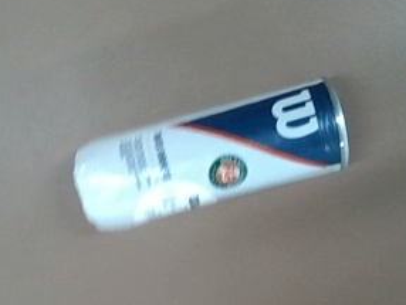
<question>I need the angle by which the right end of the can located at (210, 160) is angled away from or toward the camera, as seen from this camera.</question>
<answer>Toward the camera by 2°.</answer>
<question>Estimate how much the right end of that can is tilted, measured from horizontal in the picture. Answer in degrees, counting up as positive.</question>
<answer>16</answer>
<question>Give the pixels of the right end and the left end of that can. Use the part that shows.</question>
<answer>(345, 121) and (80, 199)</answer>
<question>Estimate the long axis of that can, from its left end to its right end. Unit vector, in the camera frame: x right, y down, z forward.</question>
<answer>x=0.96, y=-0.28, z=-0.05</answer>
